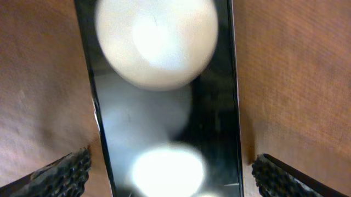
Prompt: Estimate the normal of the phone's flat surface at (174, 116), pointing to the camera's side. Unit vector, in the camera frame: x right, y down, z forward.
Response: (0.05, 0.16, -0.99)

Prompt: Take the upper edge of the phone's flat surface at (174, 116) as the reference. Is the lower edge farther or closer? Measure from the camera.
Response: farther

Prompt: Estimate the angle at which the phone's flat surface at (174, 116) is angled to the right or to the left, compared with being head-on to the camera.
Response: to the right by 2°

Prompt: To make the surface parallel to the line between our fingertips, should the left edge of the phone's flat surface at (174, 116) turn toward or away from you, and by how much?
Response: turn it away from me by 3°

